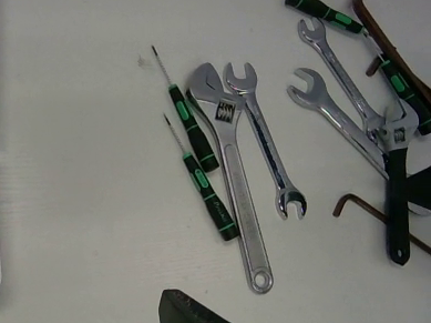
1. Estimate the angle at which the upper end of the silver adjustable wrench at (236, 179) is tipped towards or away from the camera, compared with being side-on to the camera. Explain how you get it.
Ends: upper (209, 62); lower (262, 293)
Axis, lower to upper (right, down, forward): (-0.23, -0.96, 0.18)
Result: Away from the camera by 8°
